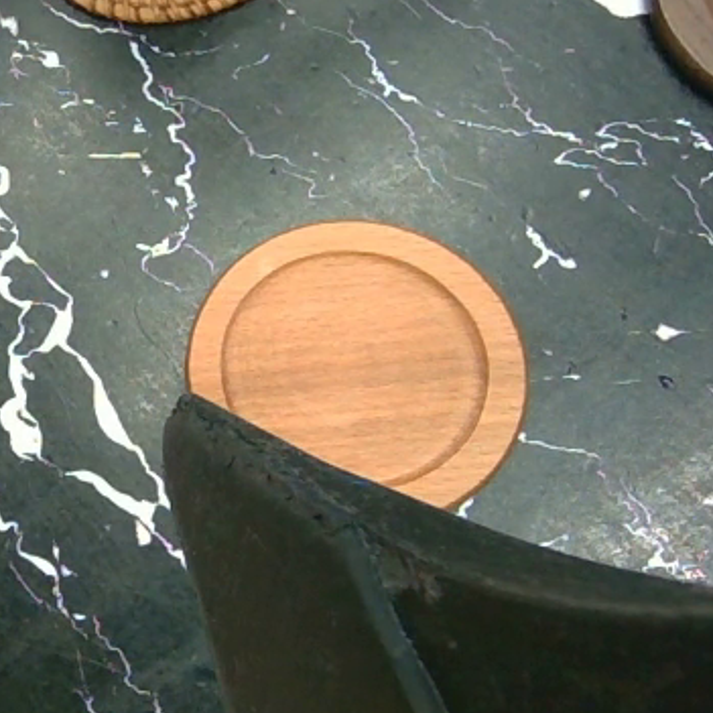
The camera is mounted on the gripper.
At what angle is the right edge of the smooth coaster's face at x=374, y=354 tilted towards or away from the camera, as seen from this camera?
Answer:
Away by 7 deg.
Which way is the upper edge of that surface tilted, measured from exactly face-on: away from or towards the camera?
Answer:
Away.
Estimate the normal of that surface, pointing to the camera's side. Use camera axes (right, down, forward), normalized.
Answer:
x=0.11, y=-0.16, z=-0.98
